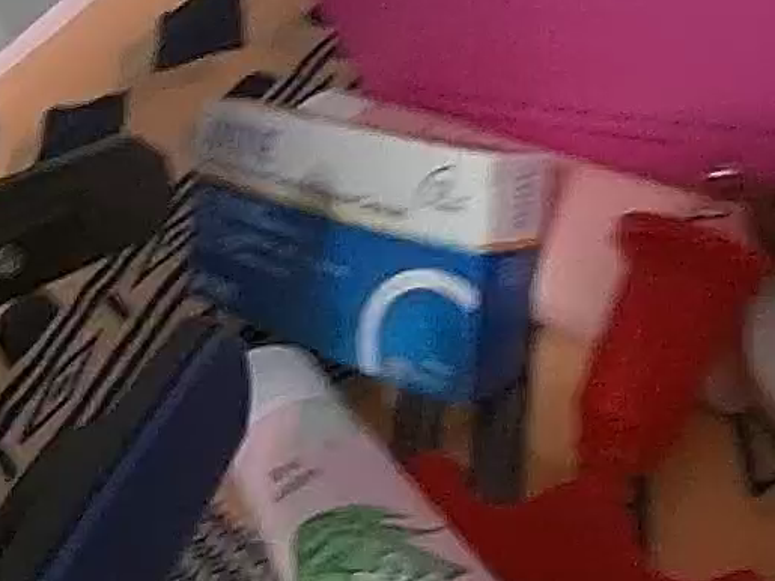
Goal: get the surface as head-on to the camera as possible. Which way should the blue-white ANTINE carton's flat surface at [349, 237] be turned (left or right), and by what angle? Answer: turn it 44 degrees right
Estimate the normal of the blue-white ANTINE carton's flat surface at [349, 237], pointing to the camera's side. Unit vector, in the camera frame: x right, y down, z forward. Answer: x=-0.66, y=0.10, z=-0.74
